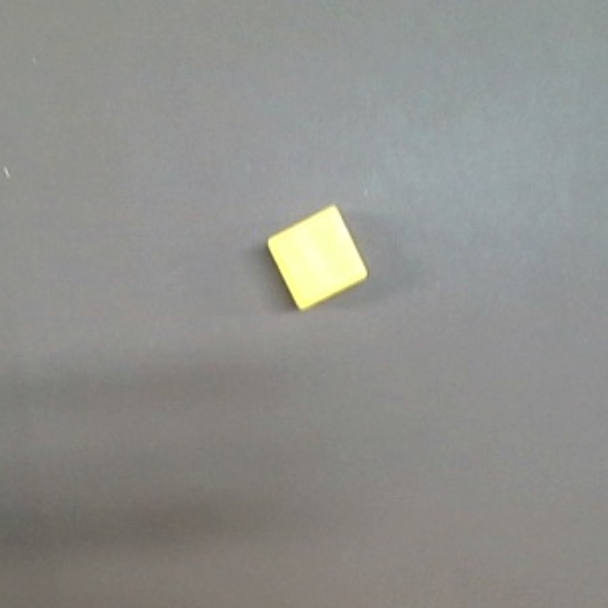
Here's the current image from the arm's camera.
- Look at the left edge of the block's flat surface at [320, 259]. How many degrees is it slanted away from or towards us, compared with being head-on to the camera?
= 0 degrees.
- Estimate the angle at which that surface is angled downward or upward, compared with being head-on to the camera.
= Down by 4 degrees.
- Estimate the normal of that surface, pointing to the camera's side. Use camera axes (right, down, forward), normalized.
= x=-0.03, y=0.12, z=-0.99
